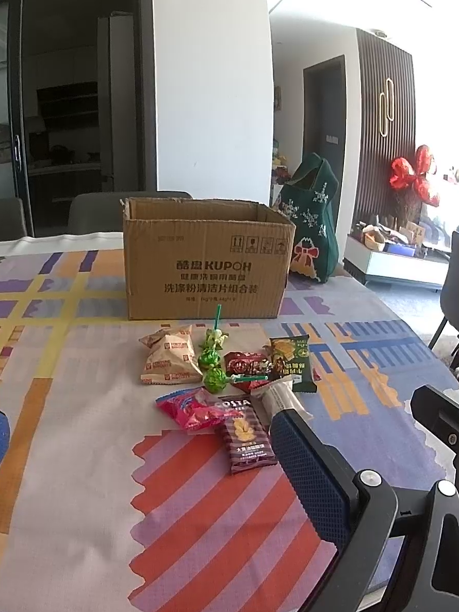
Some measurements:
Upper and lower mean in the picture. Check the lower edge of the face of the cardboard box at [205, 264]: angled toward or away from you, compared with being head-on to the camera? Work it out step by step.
Normal (right, down, forward): [0.22, 0.52, -0.82]
Result: away from me
